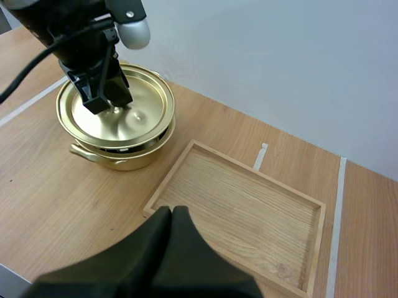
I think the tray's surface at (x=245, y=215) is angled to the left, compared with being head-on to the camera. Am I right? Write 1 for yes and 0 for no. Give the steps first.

Normal (right, down, forward): (0.14, -0.58, -0.80)
Result: 0

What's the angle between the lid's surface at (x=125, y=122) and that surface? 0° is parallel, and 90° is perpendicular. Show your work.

Normal (right, down, forward): (0.19, -0.54, -0.82)
Other normal: (0.14, -0.58, -0.80)
Result: 4°.

